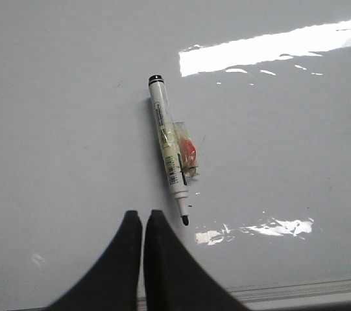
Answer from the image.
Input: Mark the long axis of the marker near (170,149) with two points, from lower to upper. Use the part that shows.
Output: (187,225) and (153,75)
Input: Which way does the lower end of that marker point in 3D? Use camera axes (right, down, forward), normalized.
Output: [0.21, 0.95, -0.22]
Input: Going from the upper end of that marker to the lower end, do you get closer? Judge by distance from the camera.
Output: Yes.
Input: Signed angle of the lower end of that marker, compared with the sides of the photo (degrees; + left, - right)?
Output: -13
